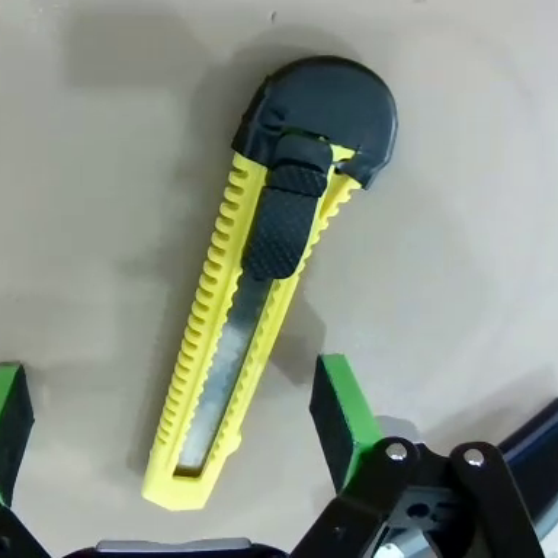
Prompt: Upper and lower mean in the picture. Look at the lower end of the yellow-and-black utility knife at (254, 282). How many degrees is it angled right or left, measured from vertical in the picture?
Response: left by 20°

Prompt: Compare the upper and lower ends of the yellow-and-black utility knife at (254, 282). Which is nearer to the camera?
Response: upper

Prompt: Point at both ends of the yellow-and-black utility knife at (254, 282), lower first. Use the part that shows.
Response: (163, 506) and (331, 53)

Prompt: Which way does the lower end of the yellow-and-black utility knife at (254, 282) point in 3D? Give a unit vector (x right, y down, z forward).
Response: (-0.33, 0.85, 0.42)

